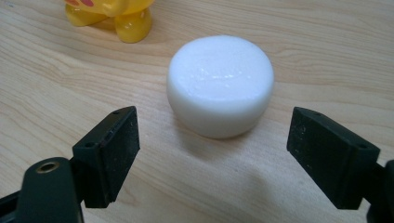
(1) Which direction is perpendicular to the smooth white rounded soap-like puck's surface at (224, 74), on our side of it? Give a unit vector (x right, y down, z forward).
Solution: x=-0.01, y=-0.46, z=-0.89
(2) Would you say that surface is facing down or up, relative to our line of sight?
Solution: Up.
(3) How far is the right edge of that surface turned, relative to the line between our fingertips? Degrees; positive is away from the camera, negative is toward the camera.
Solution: -1
